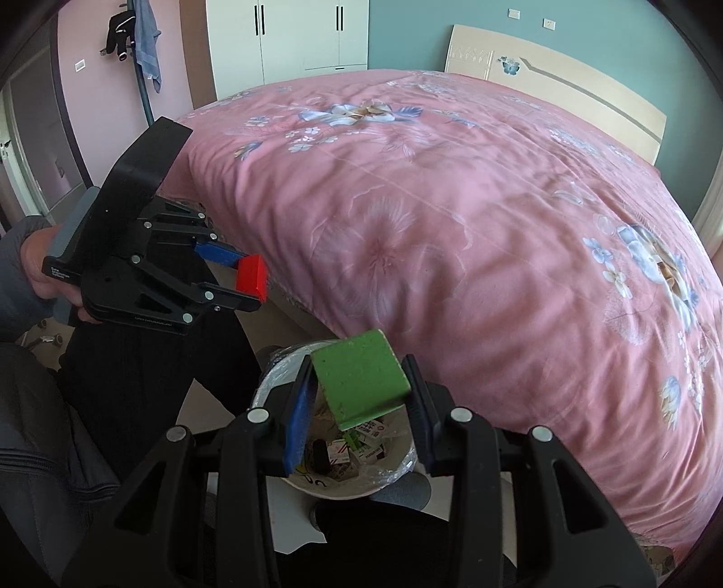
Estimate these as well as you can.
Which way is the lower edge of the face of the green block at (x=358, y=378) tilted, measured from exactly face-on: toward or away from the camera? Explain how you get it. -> Normal (right, down, forward): (-0.07, -0.52, -0.85)
Result: Toward
